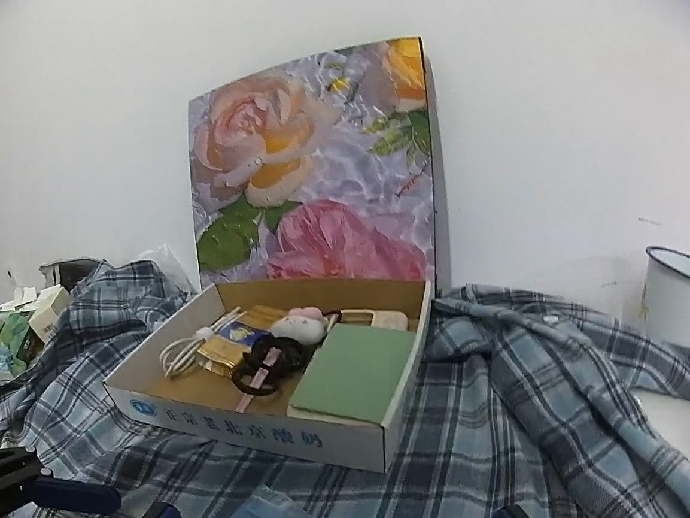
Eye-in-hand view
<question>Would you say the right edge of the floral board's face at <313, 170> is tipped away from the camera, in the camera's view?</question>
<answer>no</answer>
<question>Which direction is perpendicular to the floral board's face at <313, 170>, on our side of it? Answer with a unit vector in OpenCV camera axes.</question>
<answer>(-0.39, 0.08, -0.92)</answer>
